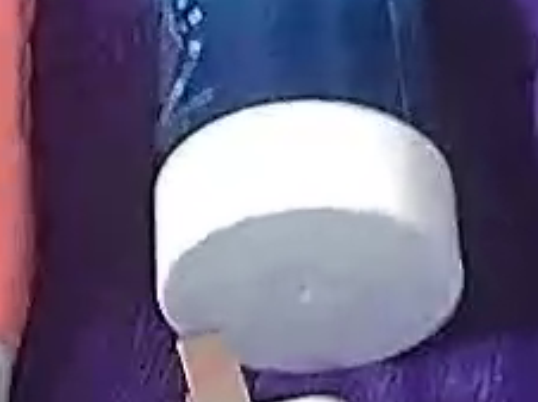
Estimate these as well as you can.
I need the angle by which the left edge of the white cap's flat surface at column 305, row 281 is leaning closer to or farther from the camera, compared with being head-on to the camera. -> closer to the camera by 5°
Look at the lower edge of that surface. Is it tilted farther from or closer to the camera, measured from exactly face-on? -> farther from the camera
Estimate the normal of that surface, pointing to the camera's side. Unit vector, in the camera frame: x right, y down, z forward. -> x=0.04, y=0.76, z=-0.64
